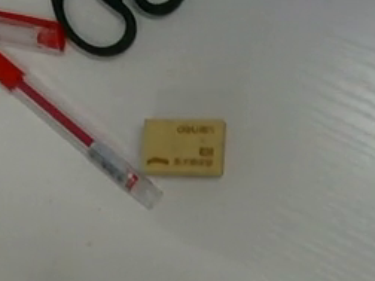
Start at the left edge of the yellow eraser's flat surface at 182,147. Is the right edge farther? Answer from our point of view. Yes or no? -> no
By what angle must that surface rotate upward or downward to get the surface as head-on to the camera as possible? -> turn it 6° down
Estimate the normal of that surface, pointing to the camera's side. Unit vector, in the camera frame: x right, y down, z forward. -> x=-0.17, y=-0.12, z=-0.98
